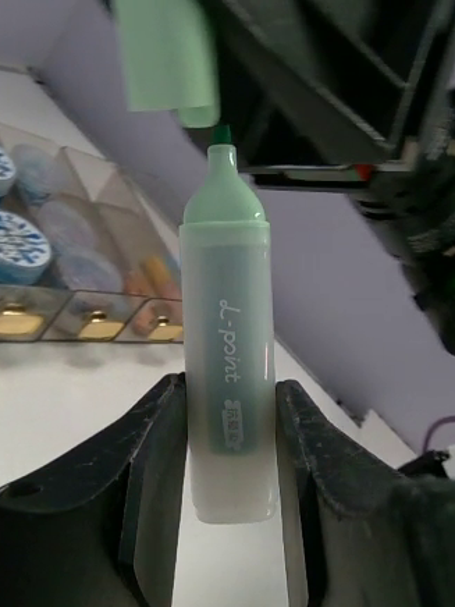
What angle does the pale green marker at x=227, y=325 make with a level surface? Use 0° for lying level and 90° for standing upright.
38°
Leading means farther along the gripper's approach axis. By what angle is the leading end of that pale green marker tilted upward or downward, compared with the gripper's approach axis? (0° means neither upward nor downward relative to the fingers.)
Upward by 41°
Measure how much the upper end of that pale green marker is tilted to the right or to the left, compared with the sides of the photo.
To the left by 2°
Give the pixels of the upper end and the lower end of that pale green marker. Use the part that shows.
x=220, y=127 and x=234, y=523
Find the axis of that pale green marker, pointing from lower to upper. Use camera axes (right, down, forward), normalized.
[-0.03, -1.00, 0.02]
